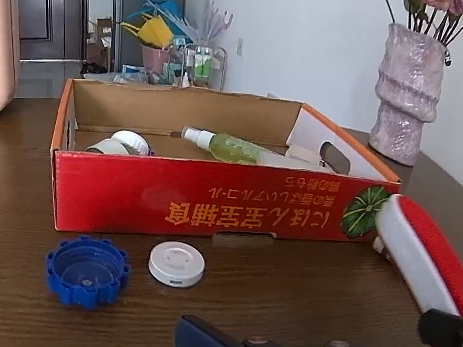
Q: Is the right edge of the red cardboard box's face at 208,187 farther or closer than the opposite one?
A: farther
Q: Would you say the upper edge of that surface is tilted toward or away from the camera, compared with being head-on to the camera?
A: toward
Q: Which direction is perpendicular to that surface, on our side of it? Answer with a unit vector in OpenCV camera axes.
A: x=0.29, y=0.52, z=-0.81
